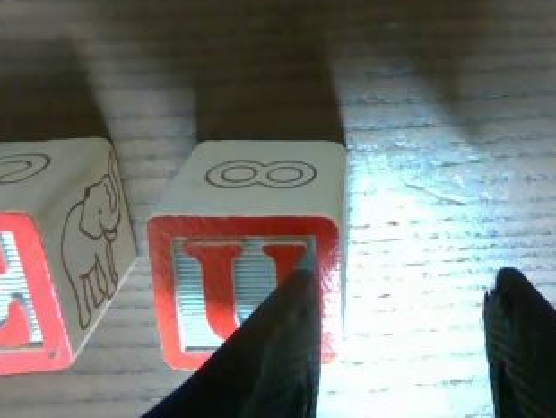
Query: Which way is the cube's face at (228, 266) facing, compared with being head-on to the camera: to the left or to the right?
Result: left
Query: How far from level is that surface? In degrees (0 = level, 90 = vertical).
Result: 5°
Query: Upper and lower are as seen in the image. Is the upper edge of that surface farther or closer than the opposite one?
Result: closer
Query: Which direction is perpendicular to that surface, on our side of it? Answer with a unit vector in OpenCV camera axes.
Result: (-0.18, 0.43, -0.89)
